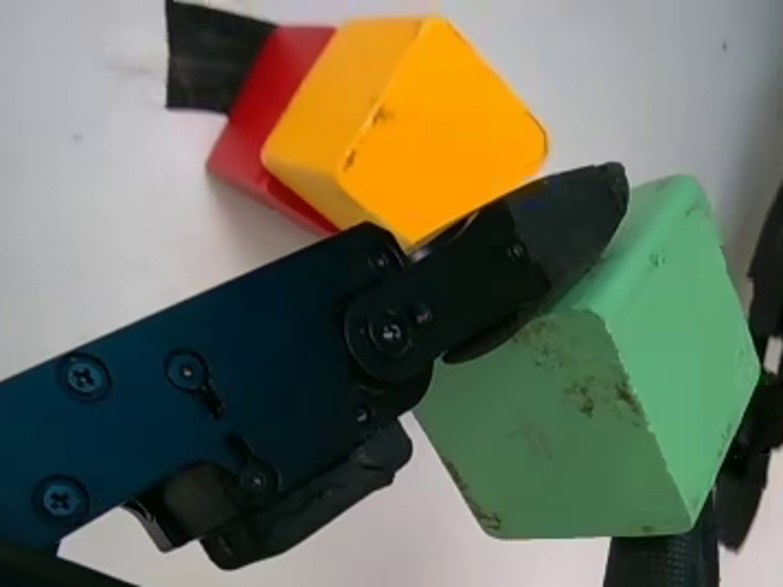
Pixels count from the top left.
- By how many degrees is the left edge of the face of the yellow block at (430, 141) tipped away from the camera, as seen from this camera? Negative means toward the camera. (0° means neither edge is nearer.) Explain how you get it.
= Normal (right, down, forward): [0.40, 0.14, -0.90]
Result: -26
